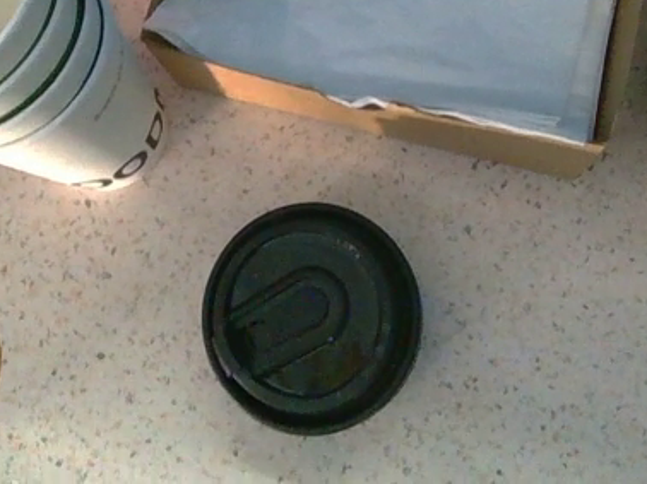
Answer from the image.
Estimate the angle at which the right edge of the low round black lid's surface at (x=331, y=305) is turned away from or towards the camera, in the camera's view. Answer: 4 deg towards.
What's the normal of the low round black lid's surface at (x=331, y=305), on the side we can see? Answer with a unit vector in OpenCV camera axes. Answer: [-0.08, -0.08, -0.99]
